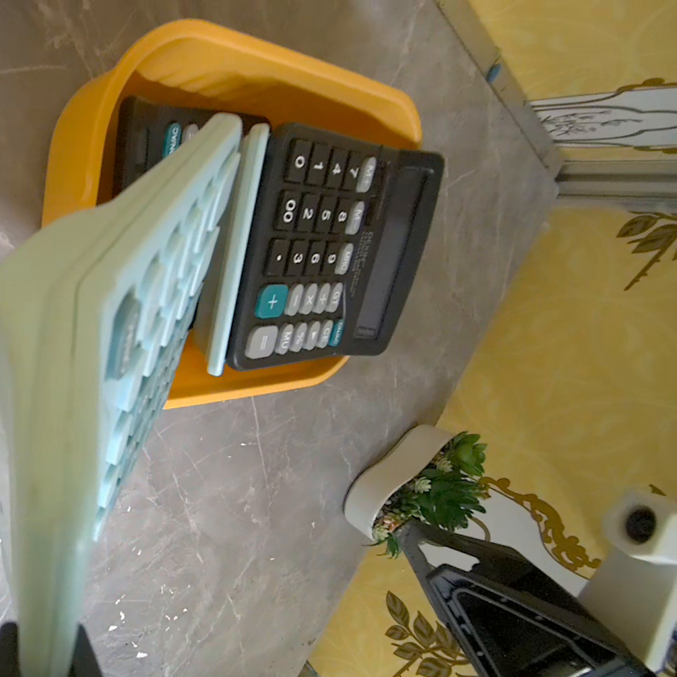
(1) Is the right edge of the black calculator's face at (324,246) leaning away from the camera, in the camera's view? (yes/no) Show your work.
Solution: Normal (right, down, forward): (0.87, 0.25, -0.42)
Result: yes
